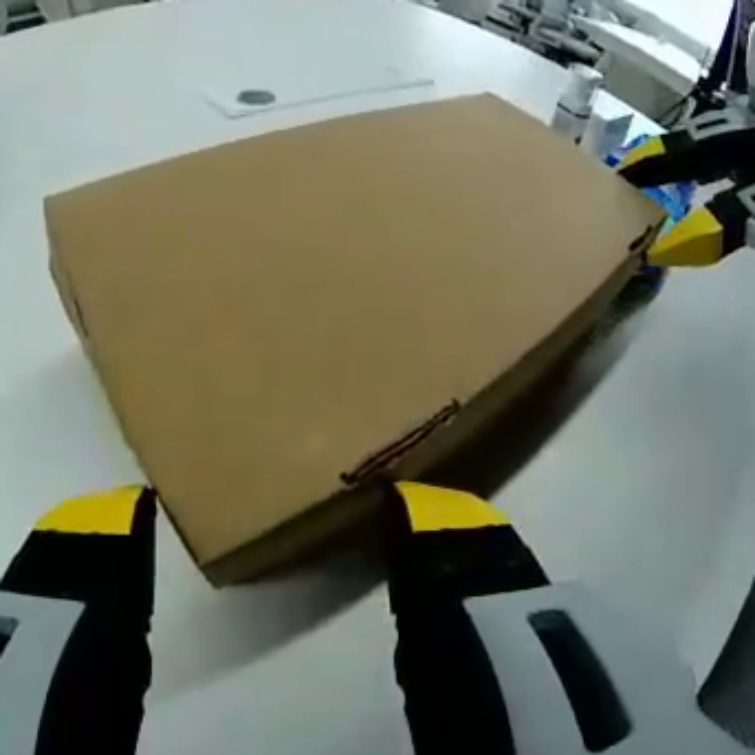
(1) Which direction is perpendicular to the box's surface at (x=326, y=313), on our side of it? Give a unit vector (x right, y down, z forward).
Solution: [0.23, -0.51, -0.83]
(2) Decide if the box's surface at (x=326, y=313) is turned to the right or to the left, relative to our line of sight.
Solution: right
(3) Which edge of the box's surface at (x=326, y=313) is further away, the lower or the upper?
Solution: upper
